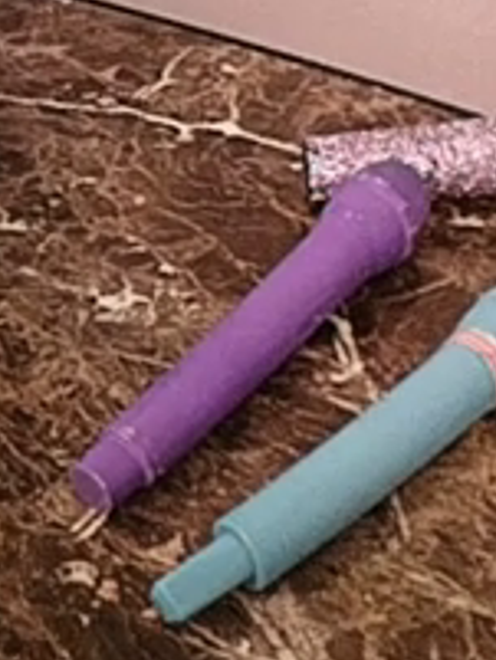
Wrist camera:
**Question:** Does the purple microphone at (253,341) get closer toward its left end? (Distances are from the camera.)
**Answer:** yes

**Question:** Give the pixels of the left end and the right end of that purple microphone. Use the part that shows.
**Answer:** (79,497) and (416,172)

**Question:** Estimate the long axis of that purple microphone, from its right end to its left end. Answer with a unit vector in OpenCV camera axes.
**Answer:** (-0.63, 0.57, -0.54)

